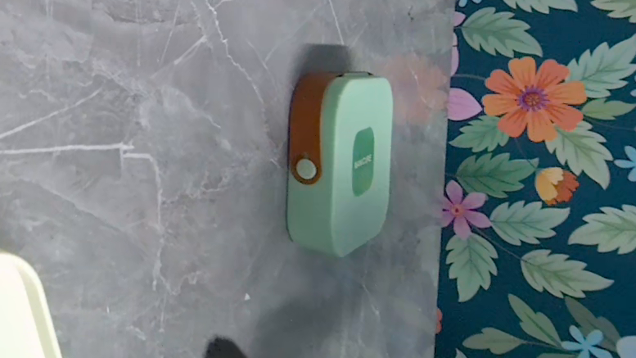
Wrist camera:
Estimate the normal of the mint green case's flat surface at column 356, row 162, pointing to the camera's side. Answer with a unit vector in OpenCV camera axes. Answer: (0.92, 0.14, -0.36)
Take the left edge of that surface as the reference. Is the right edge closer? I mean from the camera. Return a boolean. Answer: false
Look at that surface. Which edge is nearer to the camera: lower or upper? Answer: upper
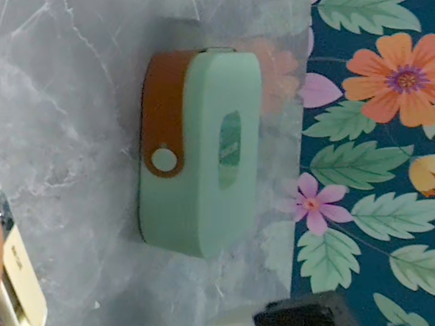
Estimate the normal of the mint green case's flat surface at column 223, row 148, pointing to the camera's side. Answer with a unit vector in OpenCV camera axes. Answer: (0.96, 0.11, -0.27)
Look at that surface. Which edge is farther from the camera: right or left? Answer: right
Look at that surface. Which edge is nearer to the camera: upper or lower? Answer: upper
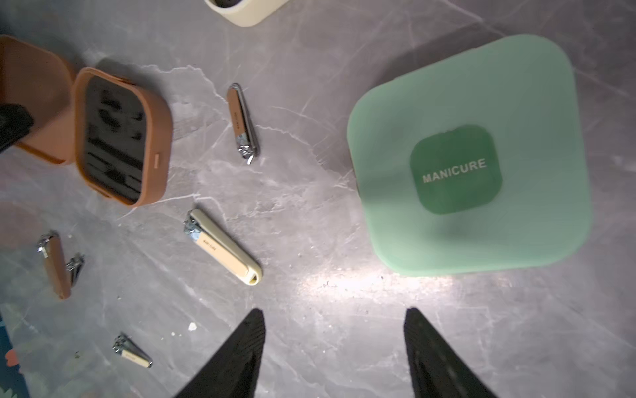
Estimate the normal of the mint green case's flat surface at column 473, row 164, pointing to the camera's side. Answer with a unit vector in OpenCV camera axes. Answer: (-0.34, 0.17, -0.92)
